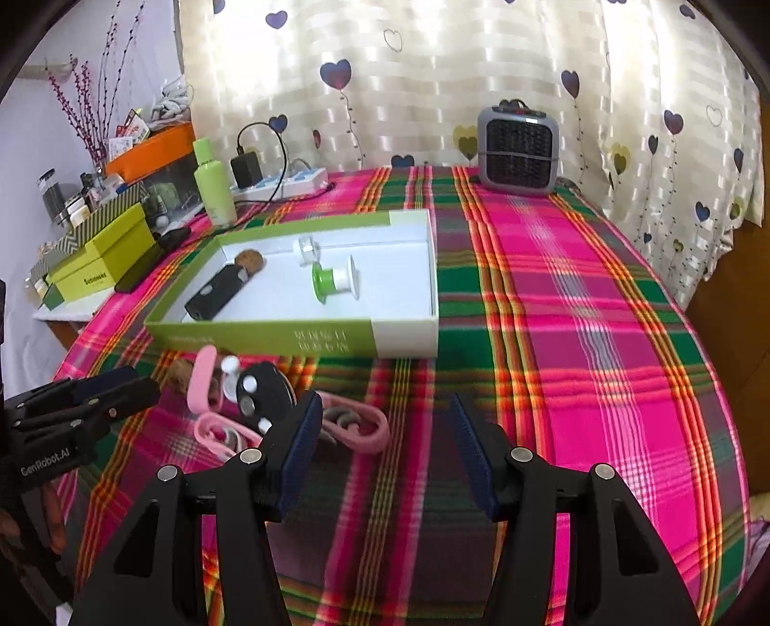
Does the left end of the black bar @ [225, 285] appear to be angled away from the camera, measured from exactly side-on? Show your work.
Ends: left [192, 319]; right [260, 252]
Axis, right to left (right, down, forward): [-0.35, 0.66, -0.67]
Result: No.
